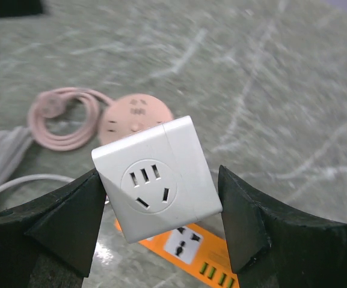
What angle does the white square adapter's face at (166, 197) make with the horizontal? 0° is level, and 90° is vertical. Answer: 24 deg
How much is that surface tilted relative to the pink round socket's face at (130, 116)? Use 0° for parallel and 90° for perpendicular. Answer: 24 deg
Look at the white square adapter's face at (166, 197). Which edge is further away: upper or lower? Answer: lower
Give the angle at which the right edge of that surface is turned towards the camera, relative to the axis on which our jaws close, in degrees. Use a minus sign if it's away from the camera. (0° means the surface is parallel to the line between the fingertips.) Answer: -1
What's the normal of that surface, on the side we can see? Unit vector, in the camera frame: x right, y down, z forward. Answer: [0.01, 0.08, -1.00]
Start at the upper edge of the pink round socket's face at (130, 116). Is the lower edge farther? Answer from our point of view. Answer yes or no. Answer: no
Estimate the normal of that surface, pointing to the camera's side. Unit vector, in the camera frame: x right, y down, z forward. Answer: [-0.03, -0.32, -0.95]
